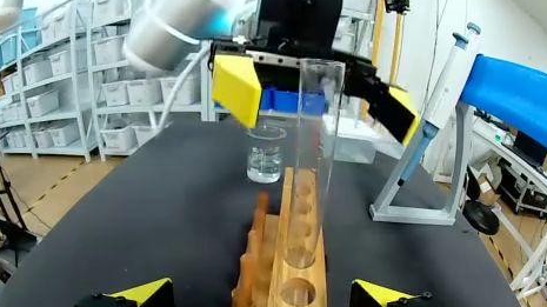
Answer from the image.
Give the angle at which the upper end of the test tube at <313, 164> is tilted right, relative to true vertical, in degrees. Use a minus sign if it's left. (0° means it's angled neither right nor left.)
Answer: -2
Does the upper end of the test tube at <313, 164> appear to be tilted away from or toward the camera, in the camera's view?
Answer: Toward.
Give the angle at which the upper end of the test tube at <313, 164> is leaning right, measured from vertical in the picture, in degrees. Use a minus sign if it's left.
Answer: 6
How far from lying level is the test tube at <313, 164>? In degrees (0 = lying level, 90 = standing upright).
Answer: 86°.
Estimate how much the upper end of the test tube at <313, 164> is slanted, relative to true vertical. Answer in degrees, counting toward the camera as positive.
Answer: -3
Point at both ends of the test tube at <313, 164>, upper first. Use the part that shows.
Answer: <322, 59> and <299, 268>
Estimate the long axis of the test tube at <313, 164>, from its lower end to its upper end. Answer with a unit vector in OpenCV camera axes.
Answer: x=0.04, y=-0.94, z=-0.33
